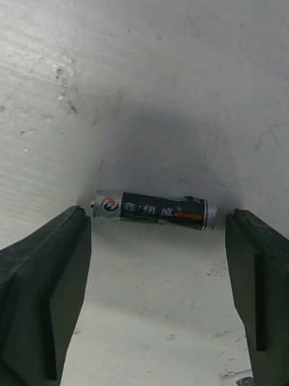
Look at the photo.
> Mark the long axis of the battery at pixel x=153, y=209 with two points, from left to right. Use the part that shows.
x=91, y=203 and x=215, y=216
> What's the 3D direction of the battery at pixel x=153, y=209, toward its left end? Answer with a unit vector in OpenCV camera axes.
x=-0.99, y=-0.11, z=0.07
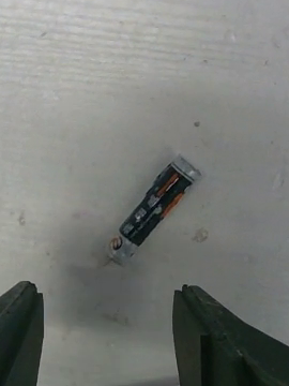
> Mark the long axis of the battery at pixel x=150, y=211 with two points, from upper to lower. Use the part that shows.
x=189, y=162 and x=112, y=258
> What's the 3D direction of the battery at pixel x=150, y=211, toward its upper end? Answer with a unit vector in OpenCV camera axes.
x=0.61, y=-0.77, z=-0.21
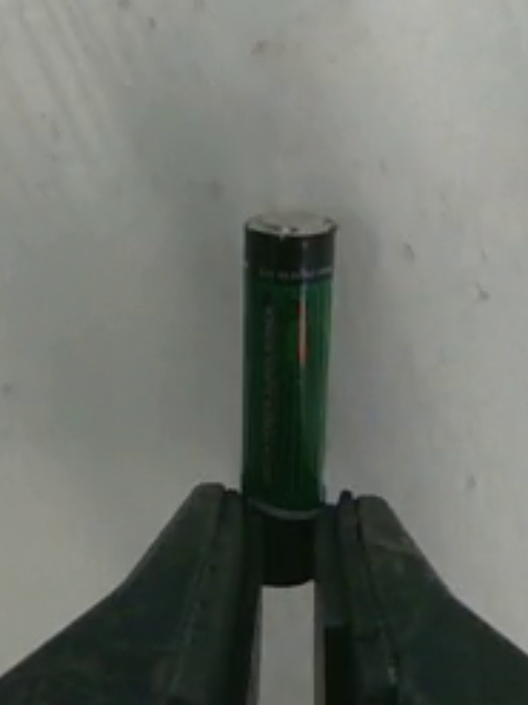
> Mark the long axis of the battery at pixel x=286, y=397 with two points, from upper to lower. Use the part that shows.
x=286, y=212 and x=285, y=583
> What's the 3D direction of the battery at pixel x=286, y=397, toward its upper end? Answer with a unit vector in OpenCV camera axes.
x=0.00, y=-0.94, z=-0.34
